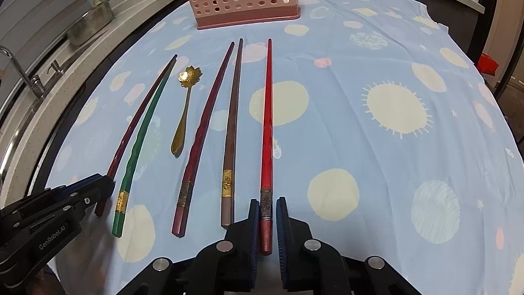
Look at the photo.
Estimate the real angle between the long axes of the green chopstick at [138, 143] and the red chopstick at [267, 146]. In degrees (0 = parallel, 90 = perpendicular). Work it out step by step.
Ends: lower [116, 236]; upper [177, 55]
Axis, upper to lower (right, down, forward): [0.03, 0.82, -0.57]
Other ends: upper [269, 38]; lower [265, 255]
Other axis, lower to upper: [0.03, -0.83, 0.56]
Result: 4 degrees
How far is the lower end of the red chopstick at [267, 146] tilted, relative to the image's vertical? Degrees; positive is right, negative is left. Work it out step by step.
Ends: lower [265, 255]; upper [269, 38]
Result: -1
